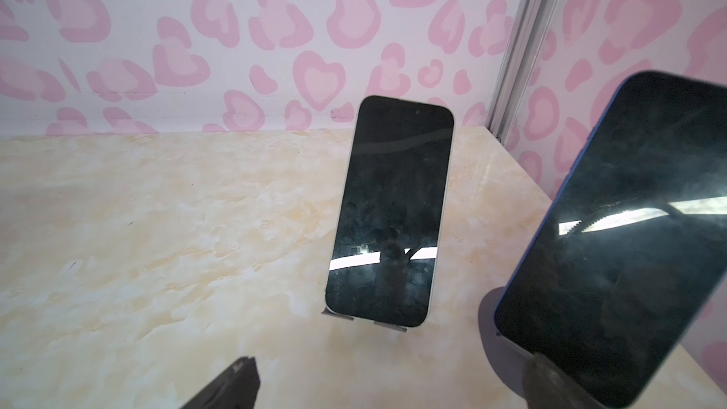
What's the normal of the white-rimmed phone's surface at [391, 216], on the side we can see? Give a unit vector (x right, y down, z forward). (-0.11, -0.14, -0.98)
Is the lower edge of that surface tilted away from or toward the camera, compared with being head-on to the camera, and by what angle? 6° toward the camera
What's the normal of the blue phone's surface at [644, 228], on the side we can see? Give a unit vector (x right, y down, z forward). (-0.55, 0.03, -0.84)
